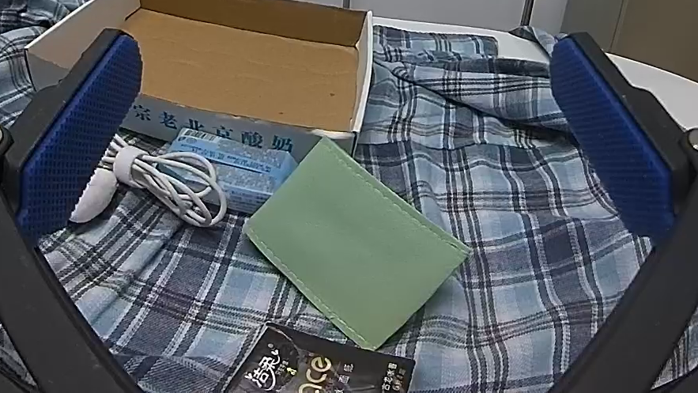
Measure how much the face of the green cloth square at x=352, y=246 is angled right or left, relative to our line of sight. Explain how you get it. Normal (right, down, forward): x=-0.40, y=-0.09, z=-0.91
Result: 23 degrees left
